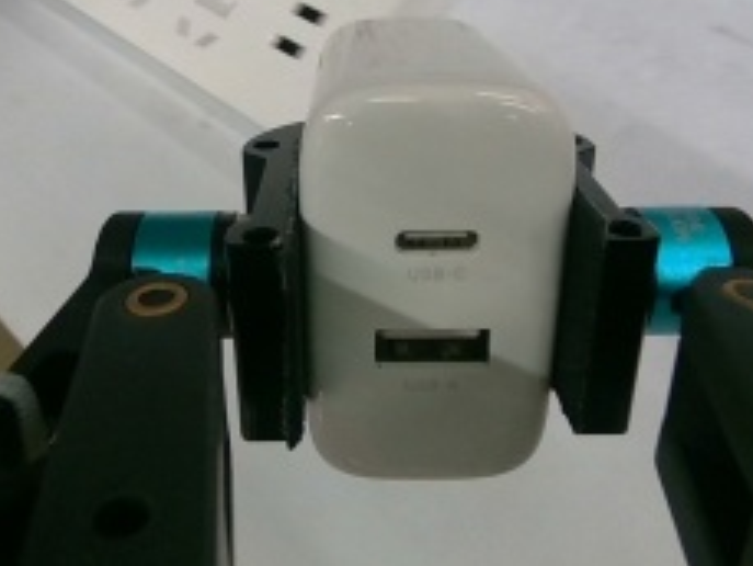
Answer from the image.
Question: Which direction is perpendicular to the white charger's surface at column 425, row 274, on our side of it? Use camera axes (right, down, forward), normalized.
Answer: x=0.04, y=0.41, z=-0.91

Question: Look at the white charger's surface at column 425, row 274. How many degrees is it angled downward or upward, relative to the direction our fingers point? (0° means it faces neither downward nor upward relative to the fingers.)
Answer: 1° up

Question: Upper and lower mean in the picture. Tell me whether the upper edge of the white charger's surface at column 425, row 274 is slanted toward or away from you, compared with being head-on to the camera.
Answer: toward

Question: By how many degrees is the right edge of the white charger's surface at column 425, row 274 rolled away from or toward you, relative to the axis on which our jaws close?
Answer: 0°

